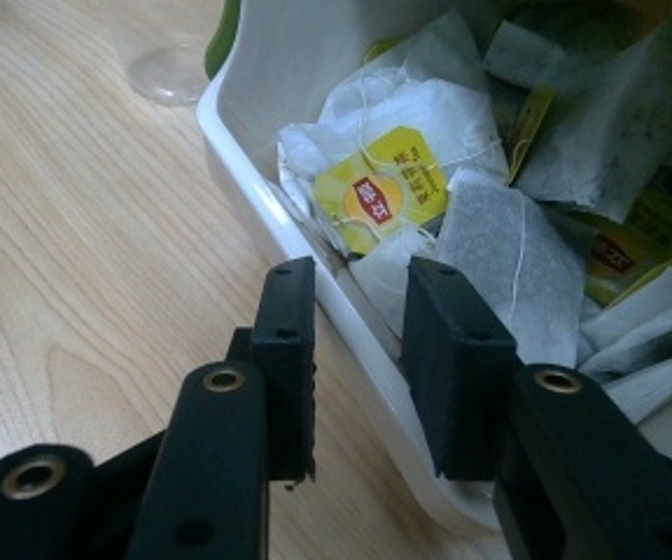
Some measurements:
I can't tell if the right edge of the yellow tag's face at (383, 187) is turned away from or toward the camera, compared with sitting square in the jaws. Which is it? Toward the camera
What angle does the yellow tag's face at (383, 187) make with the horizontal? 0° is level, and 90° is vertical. 35°
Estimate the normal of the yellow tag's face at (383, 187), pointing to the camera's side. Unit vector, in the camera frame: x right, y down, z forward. x=-0.09, y=-0.02, z=-1.00
